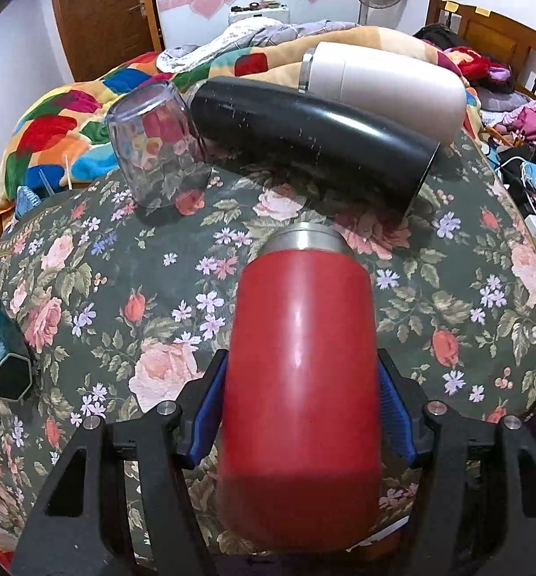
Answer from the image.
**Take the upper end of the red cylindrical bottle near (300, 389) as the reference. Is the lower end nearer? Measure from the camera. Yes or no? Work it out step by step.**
Ends: lower (298, 551); upper (303, 223)
Axis, upper to lower (right, down, forward): (-0.08, 0.83, -0.55)
Result: yes

